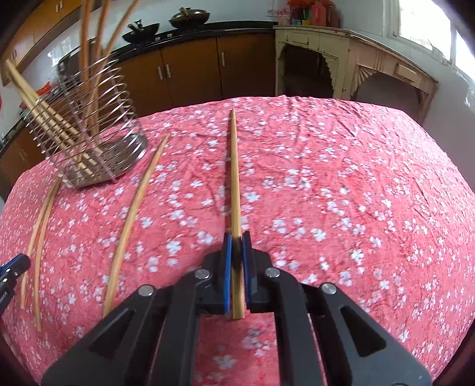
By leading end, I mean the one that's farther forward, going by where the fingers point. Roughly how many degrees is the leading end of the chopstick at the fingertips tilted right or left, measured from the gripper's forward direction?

2 degrees left

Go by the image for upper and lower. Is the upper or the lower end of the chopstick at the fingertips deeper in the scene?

upper

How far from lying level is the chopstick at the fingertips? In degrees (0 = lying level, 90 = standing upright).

0 degrees

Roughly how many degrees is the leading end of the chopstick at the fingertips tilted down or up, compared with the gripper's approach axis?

36 degrees up

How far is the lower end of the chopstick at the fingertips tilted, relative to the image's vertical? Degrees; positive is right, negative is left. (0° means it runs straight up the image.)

1

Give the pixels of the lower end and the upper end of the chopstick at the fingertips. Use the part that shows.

(x=238, y=319) and (x=233, y=109)

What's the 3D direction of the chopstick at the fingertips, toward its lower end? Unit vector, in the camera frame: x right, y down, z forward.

[0.03, 0.77, -0.64]

